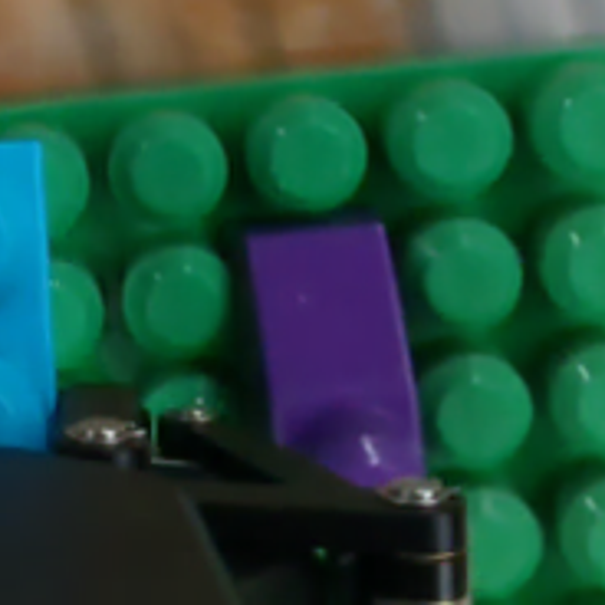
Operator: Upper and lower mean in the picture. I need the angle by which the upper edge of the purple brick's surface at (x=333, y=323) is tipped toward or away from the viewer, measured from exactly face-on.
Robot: 9 degrees away
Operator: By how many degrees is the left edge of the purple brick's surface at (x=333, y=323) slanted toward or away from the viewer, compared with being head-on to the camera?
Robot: 5 degrees toward
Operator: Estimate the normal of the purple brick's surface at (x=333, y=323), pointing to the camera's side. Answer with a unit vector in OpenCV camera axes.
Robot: [0.06, -0.17, -0.98]
